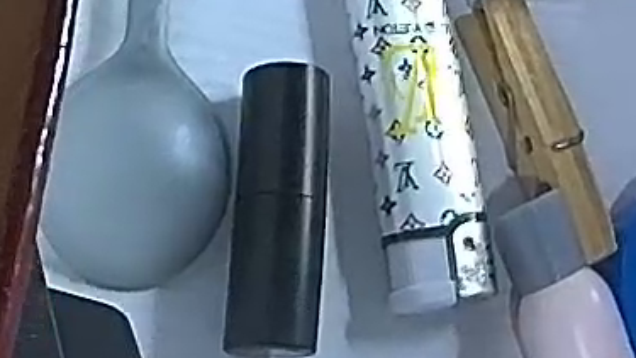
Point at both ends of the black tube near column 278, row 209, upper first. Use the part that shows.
column 283, row 62 and column 268, row 356

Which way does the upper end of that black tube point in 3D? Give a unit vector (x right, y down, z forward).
x=0.02, y=-0.97, z=0.25

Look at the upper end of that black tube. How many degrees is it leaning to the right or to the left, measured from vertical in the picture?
Right by 3°.

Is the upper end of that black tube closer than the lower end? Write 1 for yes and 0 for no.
0

